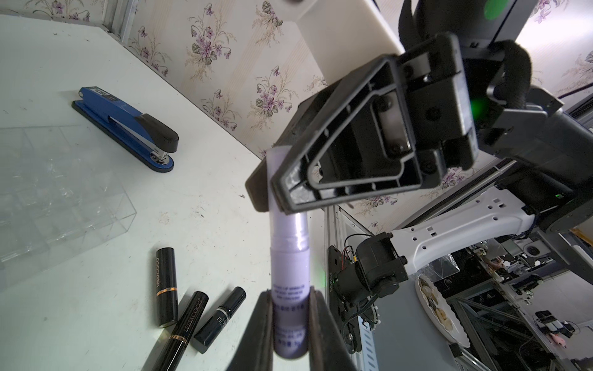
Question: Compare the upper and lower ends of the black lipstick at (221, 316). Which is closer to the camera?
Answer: lower

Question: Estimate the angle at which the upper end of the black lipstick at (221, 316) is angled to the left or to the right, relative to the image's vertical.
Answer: 39° right

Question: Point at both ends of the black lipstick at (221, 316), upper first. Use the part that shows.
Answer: (243, 289) and (195, 348)

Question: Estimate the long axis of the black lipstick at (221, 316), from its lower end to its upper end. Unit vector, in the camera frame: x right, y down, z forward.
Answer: [0.38, -0.28, 0.88]

